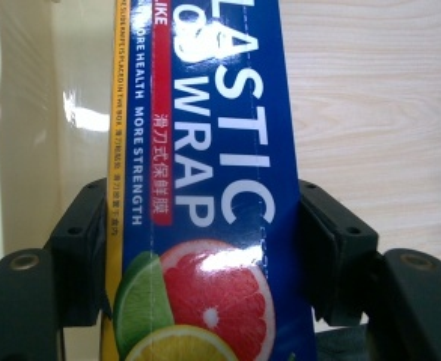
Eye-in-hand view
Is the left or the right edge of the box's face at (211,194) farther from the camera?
right

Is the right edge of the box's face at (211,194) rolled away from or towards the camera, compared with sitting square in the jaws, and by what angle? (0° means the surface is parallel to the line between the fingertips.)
6° away

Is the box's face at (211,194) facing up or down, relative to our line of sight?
up

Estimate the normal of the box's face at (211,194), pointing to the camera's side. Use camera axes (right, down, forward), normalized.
(0.26, -0.27, -0.93)

